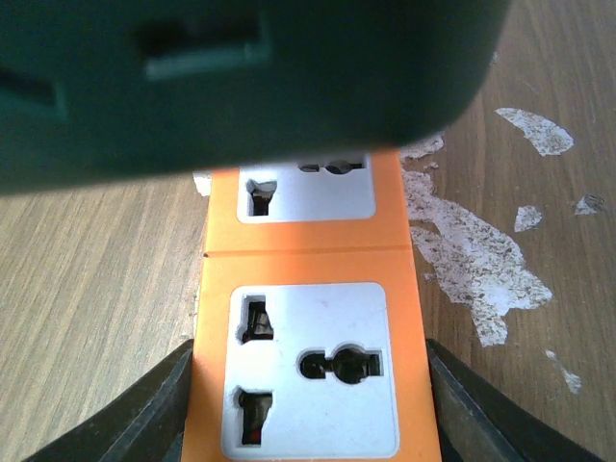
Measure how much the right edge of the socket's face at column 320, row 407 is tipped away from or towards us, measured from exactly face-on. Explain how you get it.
Normal (right, down, forward): (-0.08, -0.43, -0.90)
Result: towards by 3°
